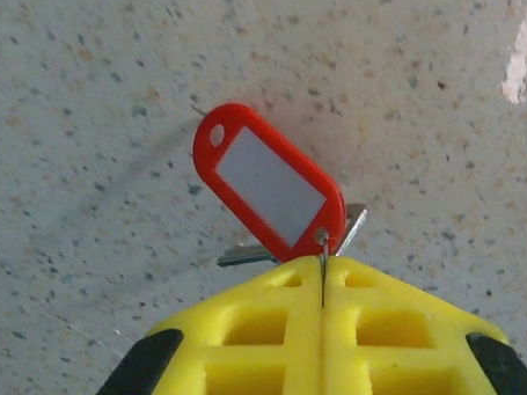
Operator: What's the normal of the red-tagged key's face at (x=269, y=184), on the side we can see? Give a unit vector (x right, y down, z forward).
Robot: (-0.38, 0.23, -0.90)
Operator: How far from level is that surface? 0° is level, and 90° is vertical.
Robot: 23°
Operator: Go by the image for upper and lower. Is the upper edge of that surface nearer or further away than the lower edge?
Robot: nearer
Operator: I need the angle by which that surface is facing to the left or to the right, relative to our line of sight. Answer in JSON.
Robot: {"direction": "left", "degrees": 22}
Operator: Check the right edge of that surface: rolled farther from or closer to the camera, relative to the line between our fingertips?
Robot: closer
